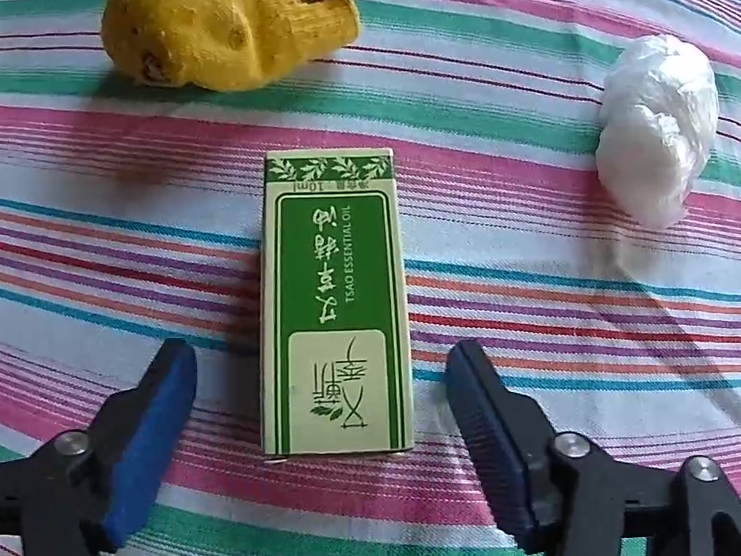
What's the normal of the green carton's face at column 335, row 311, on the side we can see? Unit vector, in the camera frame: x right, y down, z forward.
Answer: [0.09, -0.27, -0.96]
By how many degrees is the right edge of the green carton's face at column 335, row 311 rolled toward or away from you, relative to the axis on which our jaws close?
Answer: toward by 1 degree
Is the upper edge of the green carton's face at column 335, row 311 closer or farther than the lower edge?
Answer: farther
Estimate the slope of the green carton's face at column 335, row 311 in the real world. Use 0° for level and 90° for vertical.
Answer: 1 degree
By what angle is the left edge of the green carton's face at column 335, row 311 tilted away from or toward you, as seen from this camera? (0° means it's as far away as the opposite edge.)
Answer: toward by 1 degree
